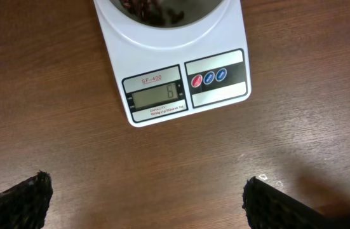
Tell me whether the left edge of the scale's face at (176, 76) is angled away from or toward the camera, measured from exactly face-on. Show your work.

Normal (right, down, forward): (0.15, 0.29, -0.95)
Result: toward

